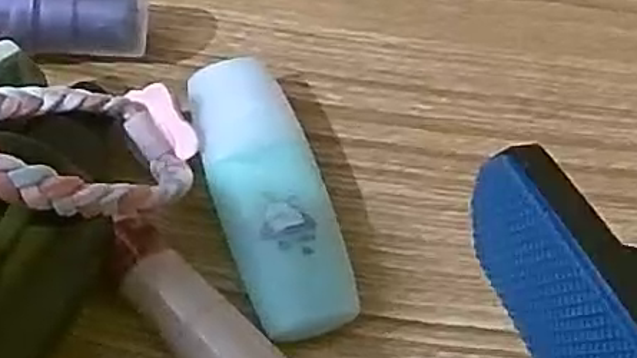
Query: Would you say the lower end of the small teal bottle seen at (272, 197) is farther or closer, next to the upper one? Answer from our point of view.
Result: closer
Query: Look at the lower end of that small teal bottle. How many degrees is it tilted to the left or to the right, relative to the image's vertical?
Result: right by 18 degrees
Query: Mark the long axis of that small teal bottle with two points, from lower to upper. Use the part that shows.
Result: (317, 335) and (225, 59)
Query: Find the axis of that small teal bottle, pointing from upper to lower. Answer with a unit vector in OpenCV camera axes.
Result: x=0.32, y=0.83, z=-0.46
